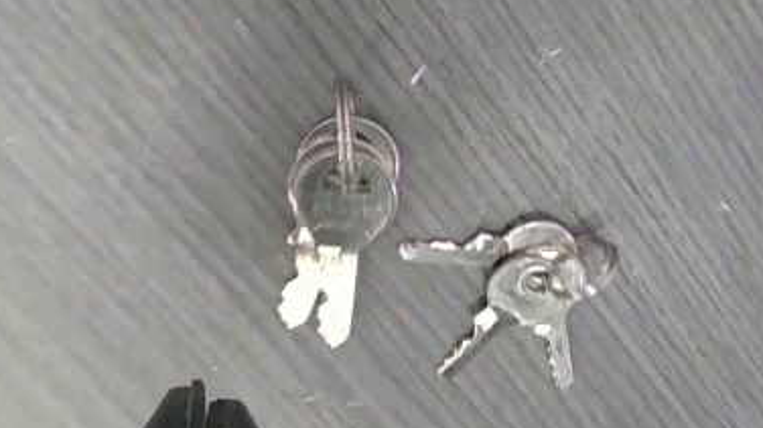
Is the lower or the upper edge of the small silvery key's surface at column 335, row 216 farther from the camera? lower
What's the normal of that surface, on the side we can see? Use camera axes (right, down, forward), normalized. [0.03, 0.35, -0.94]
